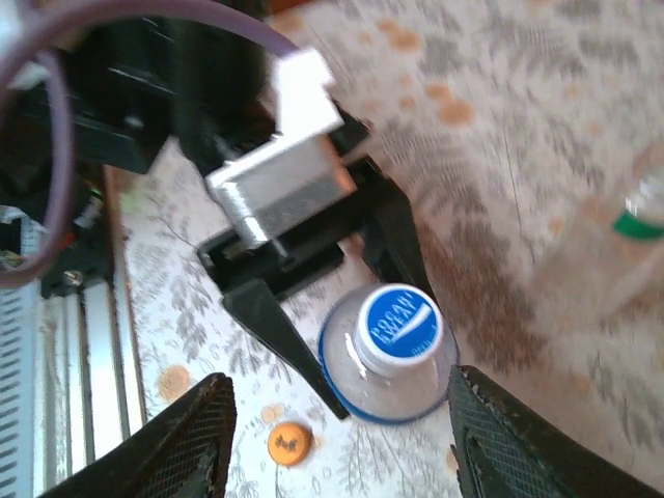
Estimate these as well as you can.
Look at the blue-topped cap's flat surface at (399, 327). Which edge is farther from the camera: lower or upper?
upper
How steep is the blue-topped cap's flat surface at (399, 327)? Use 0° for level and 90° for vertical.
9°
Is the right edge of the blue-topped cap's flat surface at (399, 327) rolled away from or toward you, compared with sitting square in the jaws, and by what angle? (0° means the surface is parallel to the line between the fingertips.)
0°
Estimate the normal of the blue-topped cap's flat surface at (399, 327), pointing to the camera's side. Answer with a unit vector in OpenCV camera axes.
(-0.02, -0.39, -0.92)
